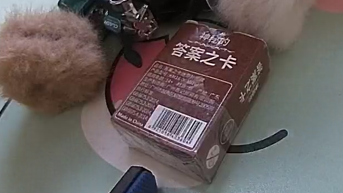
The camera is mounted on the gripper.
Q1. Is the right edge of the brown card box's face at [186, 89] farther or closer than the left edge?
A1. Closer.

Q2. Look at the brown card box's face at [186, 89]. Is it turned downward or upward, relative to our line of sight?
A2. Up.

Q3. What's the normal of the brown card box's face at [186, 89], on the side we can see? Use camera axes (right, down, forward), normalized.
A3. (-0.31, -0.58, -0.75)

